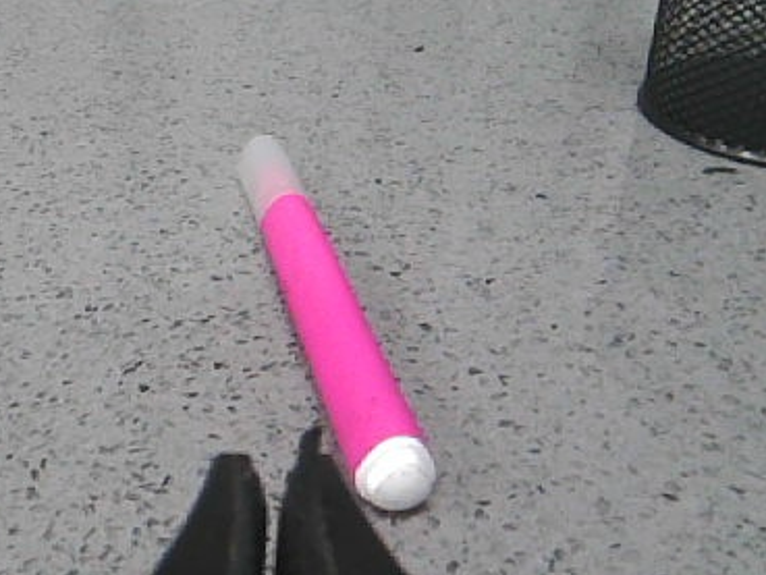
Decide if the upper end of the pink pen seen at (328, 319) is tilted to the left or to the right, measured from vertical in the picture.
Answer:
left
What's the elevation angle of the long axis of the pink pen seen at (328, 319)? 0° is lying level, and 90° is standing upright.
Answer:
2 deg
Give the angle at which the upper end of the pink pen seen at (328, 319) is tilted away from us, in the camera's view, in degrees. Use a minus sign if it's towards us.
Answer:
55
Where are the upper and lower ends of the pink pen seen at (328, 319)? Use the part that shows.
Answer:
(249, 139) and (410, 508)
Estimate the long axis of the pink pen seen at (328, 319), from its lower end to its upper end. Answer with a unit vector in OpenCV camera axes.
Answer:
x=-0.29, y=-0.54, z=0.79
